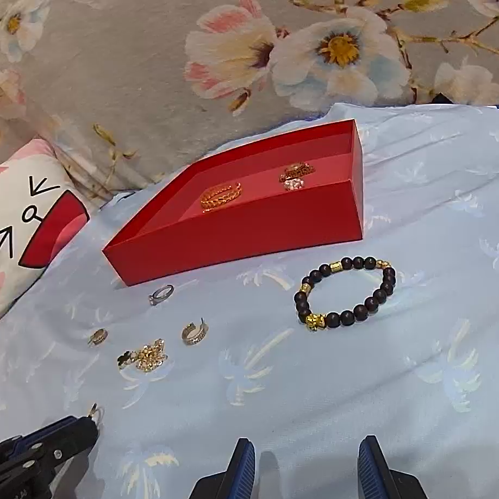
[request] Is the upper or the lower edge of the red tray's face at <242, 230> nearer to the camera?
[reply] upper
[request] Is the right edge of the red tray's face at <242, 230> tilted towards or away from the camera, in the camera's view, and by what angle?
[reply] towards by 18 degrees
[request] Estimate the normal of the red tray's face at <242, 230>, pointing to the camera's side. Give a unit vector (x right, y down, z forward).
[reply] [-0.25, 0.55, -0.79]
